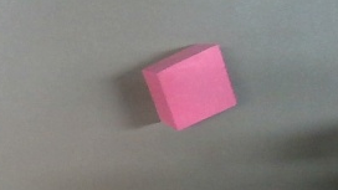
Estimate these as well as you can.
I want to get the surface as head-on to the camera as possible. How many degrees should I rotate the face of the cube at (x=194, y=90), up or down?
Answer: turn it 5 degrees up
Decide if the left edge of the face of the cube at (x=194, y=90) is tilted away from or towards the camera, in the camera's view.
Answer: towards
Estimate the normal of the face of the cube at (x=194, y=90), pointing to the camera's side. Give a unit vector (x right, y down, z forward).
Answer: (0.26, 0.09, -0.96)
